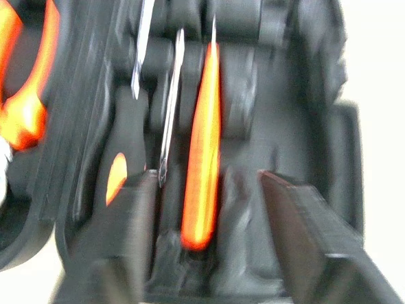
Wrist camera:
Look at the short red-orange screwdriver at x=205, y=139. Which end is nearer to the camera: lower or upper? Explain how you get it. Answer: Ends: lower x=194, y=250; upper x=215, y=18
Axis, upper to lower (right, down, forward): x=-0.08, y=0.92, z=-0.38
Result: Lower.
